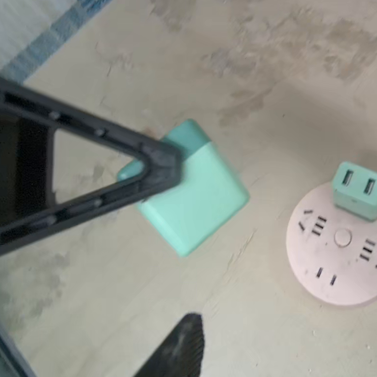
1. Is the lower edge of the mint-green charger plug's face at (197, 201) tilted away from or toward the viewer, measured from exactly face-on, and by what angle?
9 deg away from the viewer
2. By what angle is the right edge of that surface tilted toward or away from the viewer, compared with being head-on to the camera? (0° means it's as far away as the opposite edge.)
0 deg
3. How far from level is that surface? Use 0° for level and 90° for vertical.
39 deg
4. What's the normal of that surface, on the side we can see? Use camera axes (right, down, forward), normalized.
[-0.03, 0.13, -0.99]
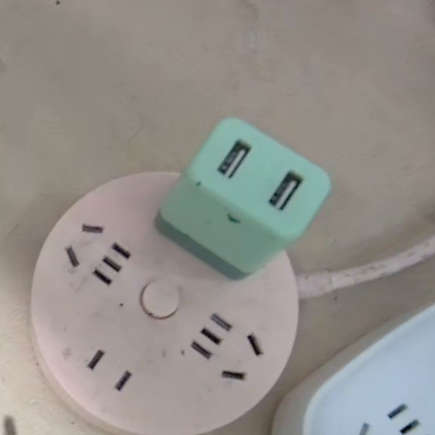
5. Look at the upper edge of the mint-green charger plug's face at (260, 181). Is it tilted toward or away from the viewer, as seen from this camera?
Away from the viewer
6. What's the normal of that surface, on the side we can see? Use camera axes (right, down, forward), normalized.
[0.30, -0.37, -0.88]
